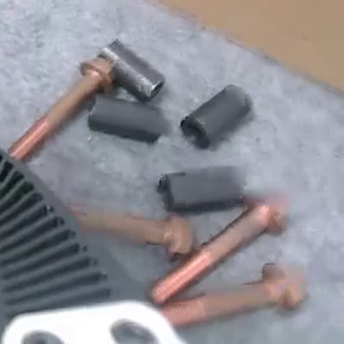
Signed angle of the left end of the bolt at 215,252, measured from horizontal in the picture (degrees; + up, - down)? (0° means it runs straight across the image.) -37
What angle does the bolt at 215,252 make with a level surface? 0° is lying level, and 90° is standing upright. 4 deg
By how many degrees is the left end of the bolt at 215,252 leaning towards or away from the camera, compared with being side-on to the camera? Towards the camera by 25 deg
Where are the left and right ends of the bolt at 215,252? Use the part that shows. 152,300 and 280,203
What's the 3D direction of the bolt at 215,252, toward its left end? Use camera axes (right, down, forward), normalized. x=-0.72, y=0.53, z=-0.44
